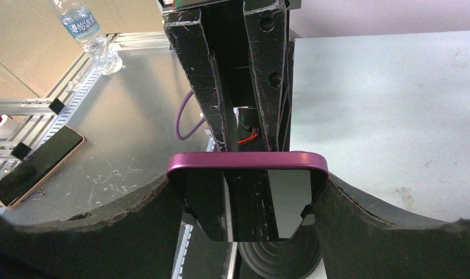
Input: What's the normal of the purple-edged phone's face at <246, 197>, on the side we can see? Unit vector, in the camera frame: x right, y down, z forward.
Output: (-0.04, 0.76, -0.65)
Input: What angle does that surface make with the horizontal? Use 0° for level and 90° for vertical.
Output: 86°
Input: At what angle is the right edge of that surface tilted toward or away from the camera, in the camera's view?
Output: toward by 1°
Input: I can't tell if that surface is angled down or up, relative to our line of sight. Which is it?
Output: down
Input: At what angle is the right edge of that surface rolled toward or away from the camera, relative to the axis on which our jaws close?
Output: 0°
